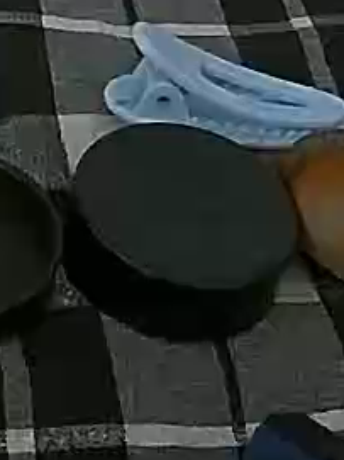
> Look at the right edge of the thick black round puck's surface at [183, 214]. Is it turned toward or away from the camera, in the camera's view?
away from the camera
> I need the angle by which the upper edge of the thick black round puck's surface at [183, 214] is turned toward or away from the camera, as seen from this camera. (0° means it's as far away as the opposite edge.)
45° away from the camera
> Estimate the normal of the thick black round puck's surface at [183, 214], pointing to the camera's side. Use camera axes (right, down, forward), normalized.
x=0.22, y=-0.68, z=-0.70
